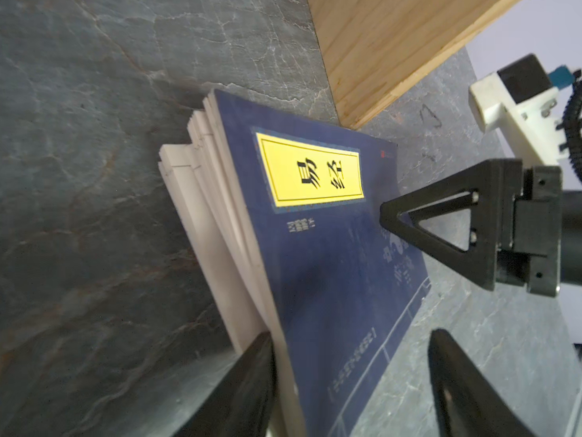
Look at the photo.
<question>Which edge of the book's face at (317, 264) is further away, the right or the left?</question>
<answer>right</answer>
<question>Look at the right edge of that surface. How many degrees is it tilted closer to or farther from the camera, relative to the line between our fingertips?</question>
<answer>farther by 55 degrees</answer>
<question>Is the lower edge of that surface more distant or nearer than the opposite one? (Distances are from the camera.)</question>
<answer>nearer</answer>
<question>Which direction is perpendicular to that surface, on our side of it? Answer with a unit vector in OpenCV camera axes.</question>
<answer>(0.71, -0.27, -0.65)</answer>
